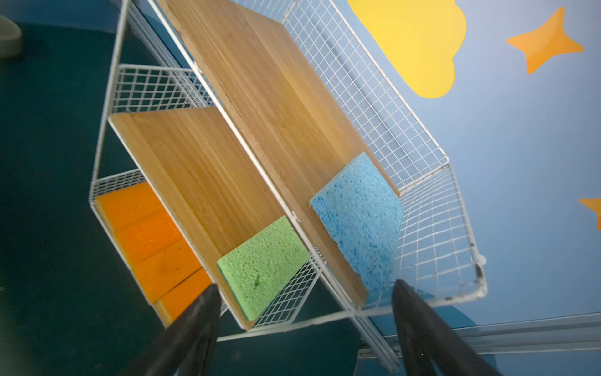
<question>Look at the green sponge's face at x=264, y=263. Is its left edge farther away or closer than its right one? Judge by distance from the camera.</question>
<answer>closer</answer>
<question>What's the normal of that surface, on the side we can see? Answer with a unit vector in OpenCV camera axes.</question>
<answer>x=0.59, y=-0.48, z=-0.65</answer>
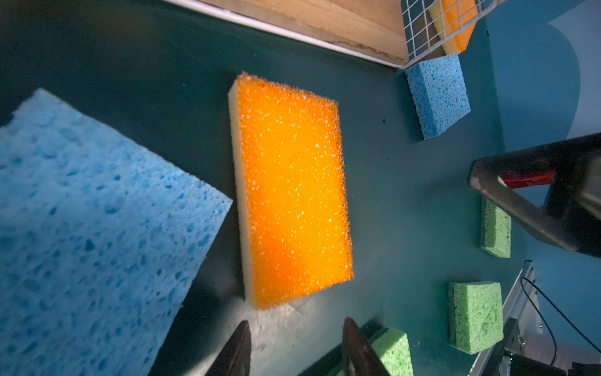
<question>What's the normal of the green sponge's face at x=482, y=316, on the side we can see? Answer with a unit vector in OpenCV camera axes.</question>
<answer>x=0.55, y=-0.17, z=-0.82</answer>
